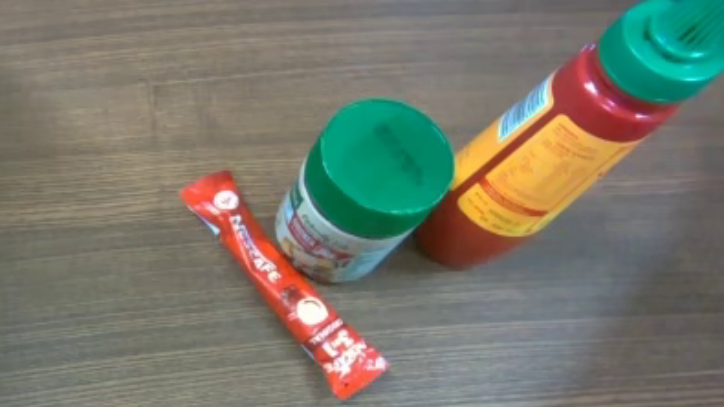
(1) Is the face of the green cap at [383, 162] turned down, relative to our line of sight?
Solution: No.
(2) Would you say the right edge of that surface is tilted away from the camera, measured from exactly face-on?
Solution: Yes.
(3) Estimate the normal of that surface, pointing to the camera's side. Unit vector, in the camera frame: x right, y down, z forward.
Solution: [0.31, -0.45, -0.84]
